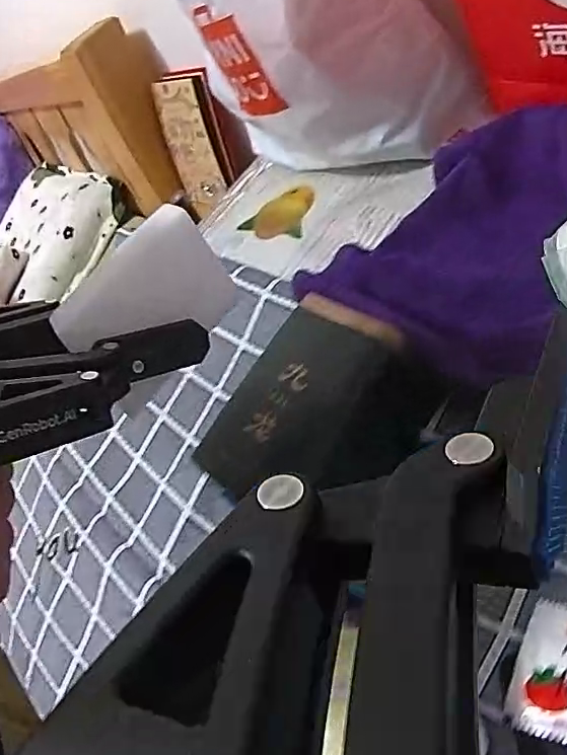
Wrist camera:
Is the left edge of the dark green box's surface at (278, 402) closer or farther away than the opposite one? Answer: farther away
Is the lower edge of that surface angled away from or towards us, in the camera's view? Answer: towards
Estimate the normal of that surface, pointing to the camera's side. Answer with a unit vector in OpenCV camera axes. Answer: (-0.53, -0.52, -0.67)
